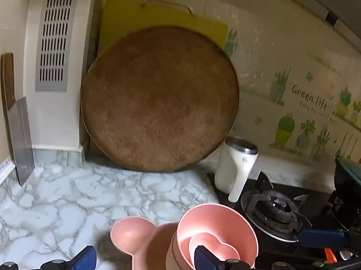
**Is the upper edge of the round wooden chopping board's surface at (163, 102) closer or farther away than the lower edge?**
Closer.

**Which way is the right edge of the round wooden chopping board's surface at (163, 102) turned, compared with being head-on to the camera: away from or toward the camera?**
Away.

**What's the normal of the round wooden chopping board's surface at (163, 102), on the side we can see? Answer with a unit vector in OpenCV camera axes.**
x=0.27, y=0.41, z=-0.87

